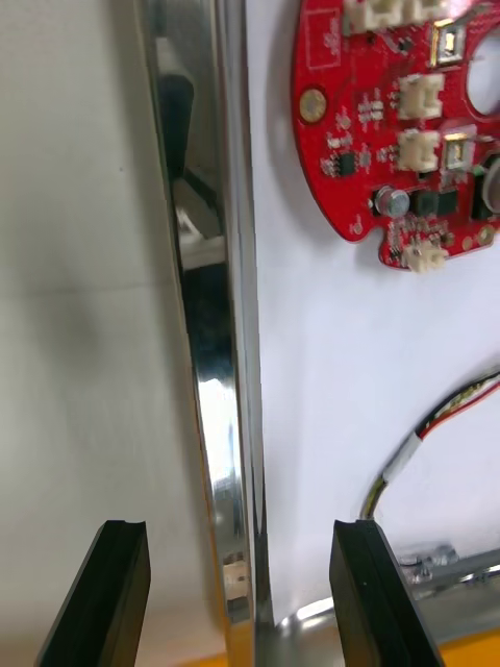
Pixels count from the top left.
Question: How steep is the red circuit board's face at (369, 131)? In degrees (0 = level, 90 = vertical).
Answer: 5°.

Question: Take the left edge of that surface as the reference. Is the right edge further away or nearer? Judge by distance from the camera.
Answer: Further away.

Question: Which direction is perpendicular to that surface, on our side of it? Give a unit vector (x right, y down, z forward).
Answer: [0.19, 0.41, -0.89]

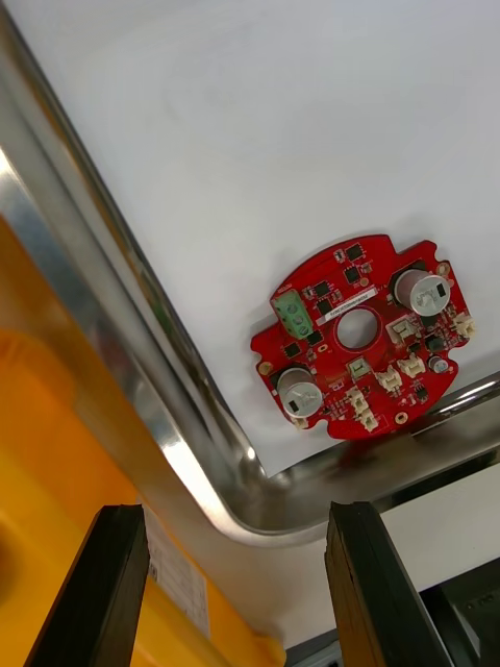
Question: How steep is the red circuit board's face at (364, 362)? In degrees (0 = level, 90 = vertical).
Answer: 8°.

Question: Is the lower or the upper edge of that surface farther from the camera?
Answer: The lower edge.

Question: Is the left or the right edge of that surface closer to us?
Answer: The left edge.

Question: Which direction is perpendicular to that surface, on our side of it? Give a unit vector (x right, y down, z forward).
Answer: [0.10, 0.32, -0.94]

